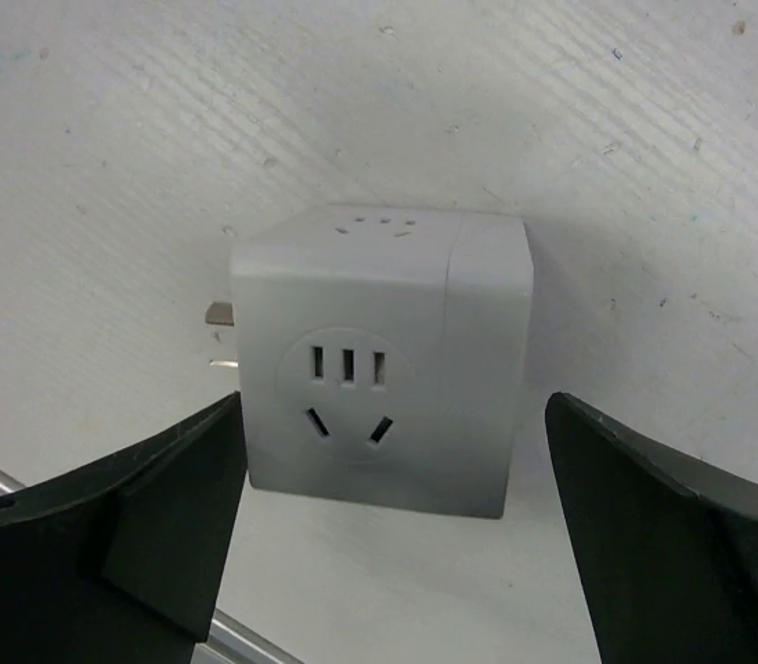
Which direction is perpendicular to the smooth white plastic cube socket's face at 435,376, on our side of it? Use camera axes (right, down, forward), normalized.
[-0.20, 0.36, -0.91]
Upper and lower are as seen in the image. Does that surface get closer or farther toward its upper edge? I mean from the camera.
closer
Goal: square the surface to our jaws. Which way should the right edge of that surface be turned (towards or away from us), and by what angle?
turn it away from us by 9°
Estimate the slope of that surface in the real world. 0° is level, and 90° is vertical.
0°
